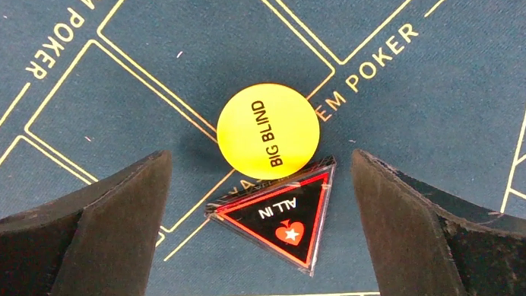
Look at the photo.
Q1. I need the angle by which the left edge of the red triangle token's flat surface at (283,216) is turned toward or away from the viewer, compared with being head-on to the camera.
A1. toward the viewer by 3 degrees

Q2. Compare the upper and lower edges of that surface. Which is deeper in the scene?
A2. the lower edge

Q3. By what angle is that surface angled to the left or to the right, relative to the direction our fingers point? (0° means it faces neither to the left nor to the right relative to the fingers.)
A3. to the left by 1 degree

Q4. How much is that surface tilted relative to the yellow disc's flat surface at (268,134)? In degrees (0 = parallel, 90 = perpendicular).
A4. 1 degree

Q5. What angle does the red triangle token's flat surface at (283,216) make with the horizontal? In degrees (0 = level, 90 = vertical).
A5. 2 degrees

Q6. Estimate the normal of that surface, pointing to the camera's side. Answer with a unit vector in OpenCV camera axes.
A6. (-0.01, 0.40, -0.92)

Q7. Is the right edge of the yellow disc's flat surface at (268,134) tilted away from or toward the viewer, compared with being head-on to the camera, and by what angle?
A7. away from the viewer by 2 degrees

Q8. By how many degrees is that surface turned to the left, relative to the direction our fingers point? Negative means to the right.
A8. -1

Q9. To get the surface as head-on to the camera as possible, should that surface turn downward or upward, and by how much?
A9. turn it upward by 21 degrees

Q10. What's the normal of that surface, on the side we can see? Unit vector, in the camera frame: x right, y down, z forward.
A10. (0.01, 0.40, -0.92)

